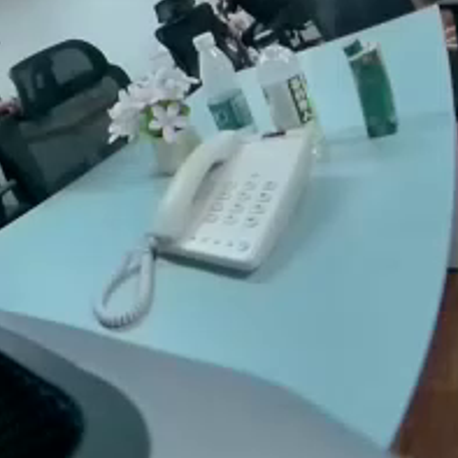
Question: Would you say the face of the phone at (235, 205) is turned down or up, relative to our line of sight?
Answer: Up

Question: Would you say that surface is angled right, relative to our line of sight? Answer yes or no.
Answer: No

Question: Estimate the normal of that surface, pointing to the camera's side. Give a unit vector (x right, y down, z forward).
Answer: x=-0.39, y=-0.60, z=-0.70

